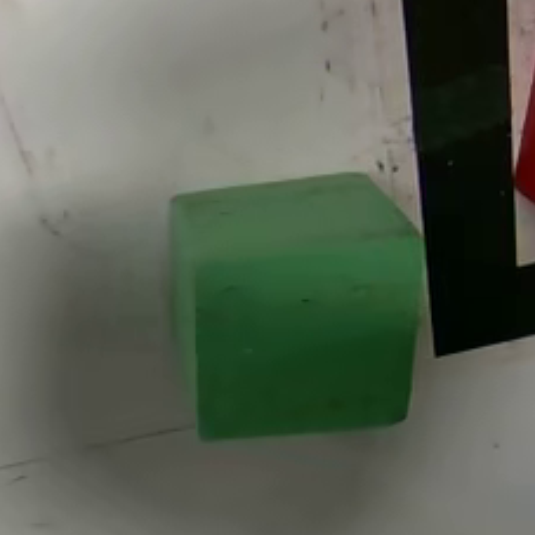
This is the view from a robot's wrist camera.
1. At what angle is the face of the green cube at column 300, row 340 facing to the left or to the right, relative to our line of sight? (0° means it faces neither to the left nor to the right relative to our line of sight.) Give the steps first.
Normal (right, down, forward): x=0.20, y=0.36, z=-0.91
Result: right by 14 degrees
